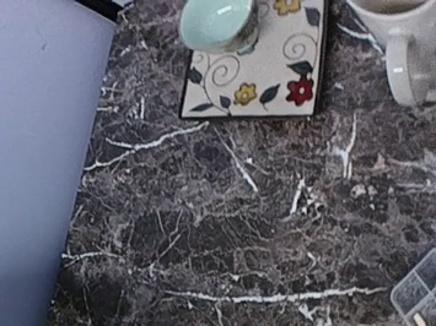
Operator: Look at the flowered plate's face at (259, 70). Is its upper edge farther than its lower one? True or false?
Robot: true
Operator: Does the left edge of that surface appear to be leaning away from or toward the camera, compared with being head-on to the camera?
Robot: away from the camera
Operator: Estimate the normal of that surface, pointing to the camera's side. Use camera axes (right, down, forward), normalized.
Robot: [-0.58, -0.37, -0.73]
